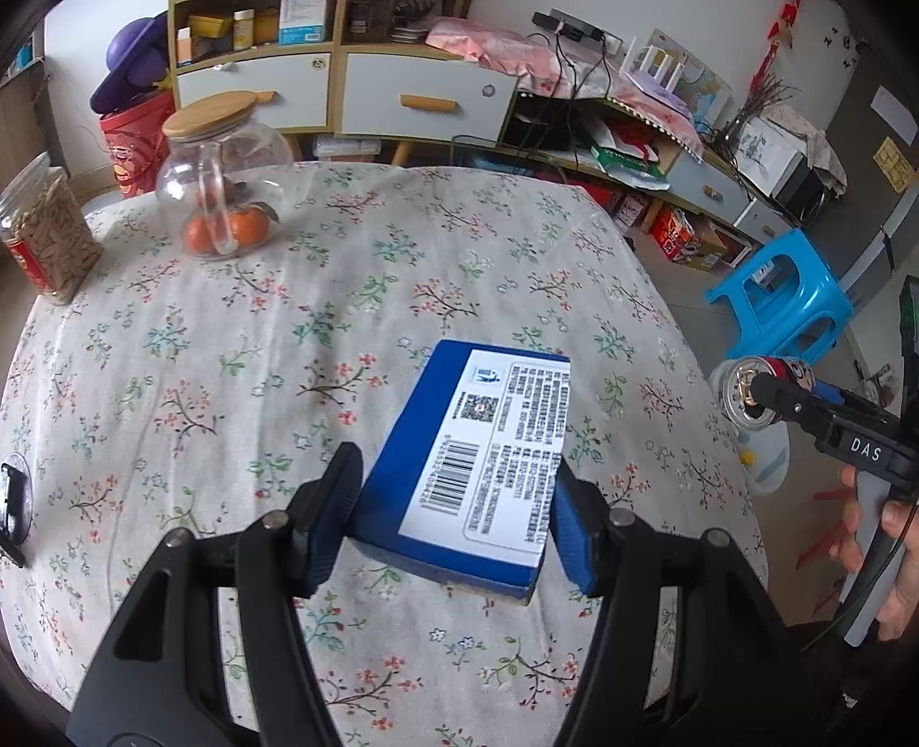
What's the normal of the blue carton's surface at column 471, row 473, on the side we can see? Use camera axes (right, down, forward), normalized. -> (-0.05, -0.68, -0.73)
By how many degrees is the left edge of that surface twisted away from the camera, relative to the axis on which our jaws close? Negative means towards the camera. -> 5
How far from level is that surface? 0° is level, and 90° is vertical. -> 22 degrees
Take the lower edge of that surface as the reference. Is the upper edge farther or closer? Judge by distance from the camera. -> Farther
